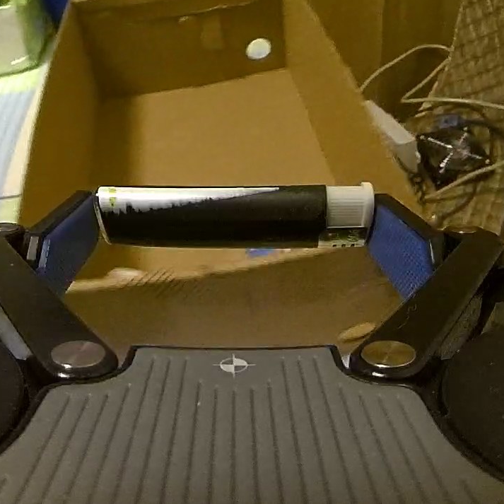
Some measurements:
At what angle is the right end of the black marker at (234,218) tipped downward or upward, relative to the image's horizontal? 0°
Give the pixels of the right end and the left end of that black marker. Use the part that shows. (374,215) and (95,215)
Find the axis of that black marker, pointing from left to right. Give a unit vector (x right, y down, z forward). (1.00, 0.00, 0.01)
